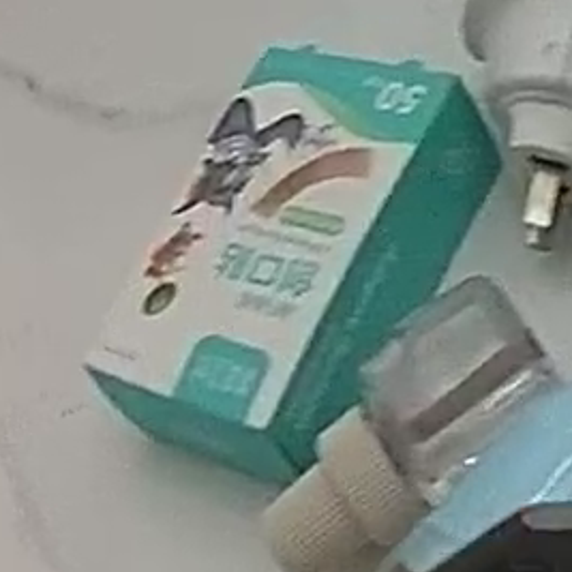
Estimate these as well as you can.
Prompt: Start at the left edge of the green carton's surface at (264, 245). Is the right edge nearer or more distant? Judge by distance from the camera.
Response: Nearer.

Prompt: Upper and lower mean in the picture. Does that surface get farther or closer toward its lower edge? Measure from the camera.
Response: Closer.

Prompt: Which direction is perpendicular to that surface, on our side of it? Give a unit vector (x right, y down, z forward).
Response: [-0.50, -0.57, -0.65]

